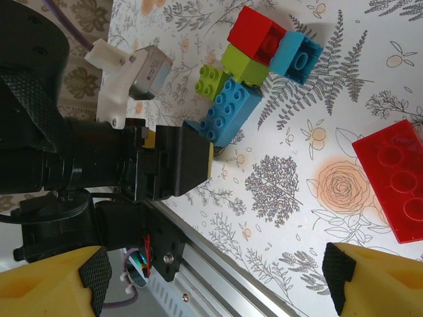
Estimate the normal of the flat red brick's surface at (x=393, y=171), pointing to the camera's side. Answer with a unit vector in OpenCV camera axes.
x=-0.68, y=-0.01, z=-0.73
